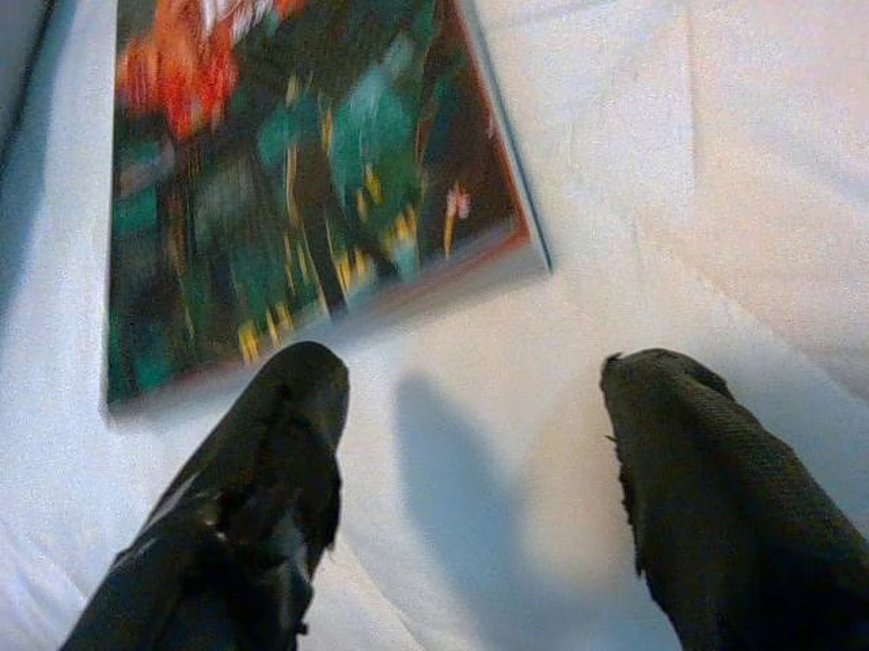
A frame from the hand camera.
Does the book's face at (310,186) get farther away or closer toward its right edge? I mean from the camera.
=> closer
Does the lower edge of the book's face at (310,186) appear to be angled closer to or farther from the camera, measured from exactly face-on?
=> closer to the camera
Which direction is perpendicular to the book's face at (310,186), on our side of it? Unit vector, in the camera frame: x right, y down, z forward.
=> (-0.53, -0.14, -0.83)
